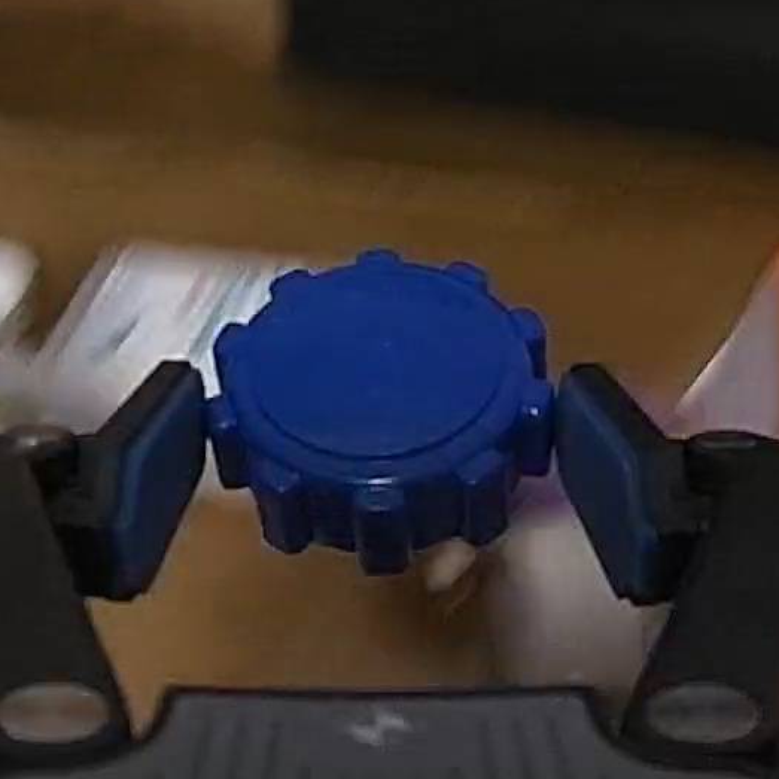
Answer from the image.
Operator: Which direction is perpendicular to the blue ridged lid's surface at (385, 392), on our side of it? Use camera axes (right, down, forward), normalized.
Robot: x=-0.04, y=-0.63, z=-0.78
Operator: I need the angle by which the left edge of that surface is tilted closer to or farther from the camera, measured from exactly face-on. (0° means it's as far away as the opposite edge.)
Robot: 3° farther
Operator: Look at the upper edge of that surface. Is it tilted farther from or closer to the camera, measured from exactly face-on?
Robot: farther
